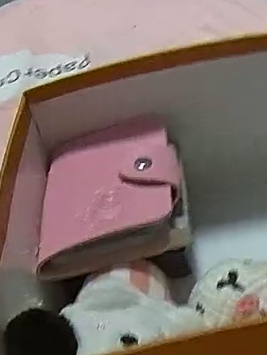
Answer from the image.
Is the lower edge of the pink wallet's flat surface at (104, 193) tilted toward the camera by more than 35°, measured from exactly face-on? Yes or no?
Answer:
Yes
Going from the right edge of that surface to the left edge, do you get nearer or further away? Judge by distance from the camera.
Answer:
Further away
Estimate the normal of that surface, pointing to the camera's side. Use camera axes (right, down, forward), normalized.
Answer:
x=-0.24, y=-0.76, z=-0.61
